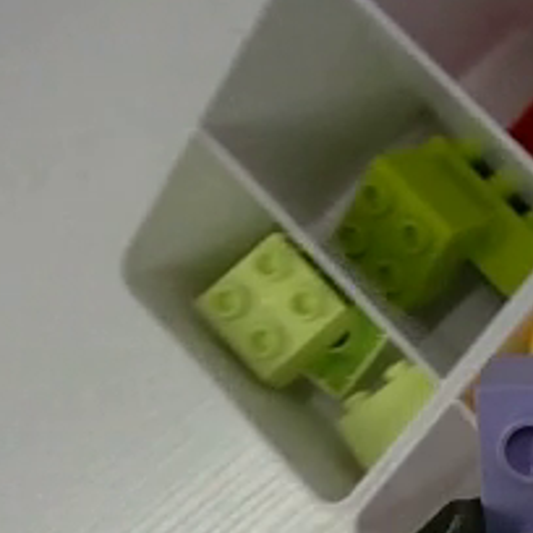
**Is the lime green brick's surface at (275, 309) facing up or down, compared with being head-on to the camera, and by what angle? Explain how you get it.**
Normal (right, down, forward): [-0.32, -0.24, -0.92]
Result: up by 12°

